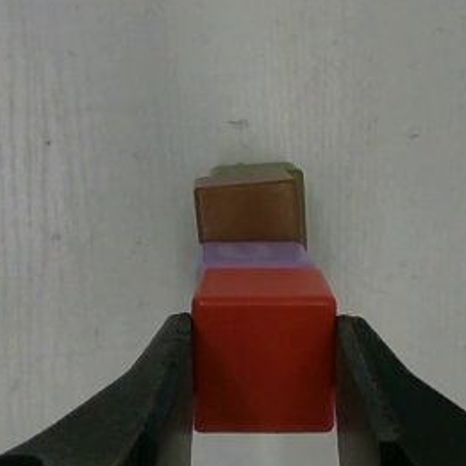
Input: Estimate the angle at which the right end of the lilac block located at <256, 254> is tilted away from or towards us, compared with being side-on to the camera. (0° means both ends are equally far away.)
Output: 1° towards us.
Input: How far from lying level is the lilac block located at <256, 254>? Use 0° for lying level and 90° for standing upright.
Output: 5°.
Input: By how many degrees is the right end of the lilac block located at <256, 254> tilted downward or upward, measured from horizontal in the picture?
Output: 0°.
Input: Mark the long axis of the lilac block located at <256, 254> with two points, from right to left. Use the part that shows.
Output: <313, 254> and <199, 254>
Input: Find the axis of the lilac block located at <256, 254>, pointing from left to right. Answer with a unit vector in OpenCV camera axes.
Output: x=1.00, y=0.00, z=-0.05
